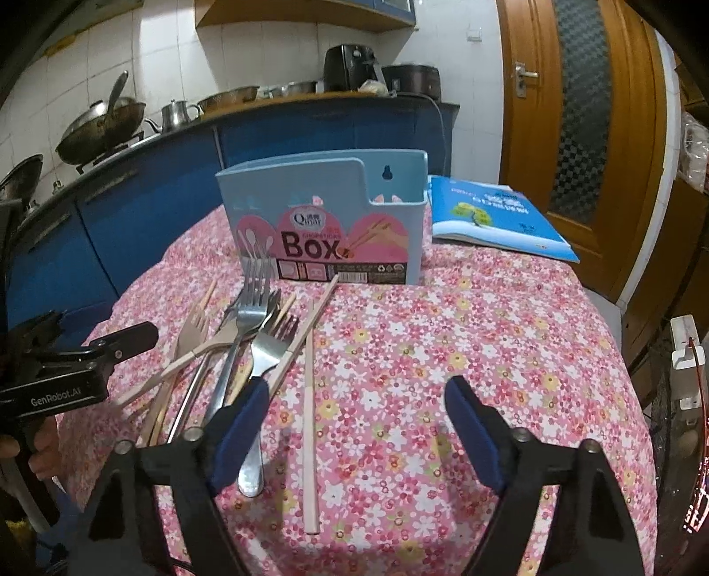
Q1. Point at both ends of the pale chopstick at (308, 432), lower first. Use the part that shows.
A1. (312, 534) and (310, 328)

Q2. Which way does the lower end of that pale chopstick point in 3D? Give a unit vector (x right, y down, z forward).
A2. x=0.09, y=0.61, z=-0.78

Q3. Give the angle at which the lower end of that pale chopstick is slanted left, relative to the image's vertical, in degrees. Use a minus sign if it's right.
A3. -1

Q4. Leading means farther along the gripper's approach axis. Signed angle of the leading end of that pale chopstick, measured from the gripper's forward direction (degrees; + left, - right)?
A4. 6

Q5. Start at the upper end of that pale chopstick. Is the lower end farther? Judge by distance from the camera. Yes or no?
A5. No

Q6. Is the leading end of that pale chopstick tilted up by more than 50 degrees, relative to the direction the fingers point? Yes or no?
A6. No

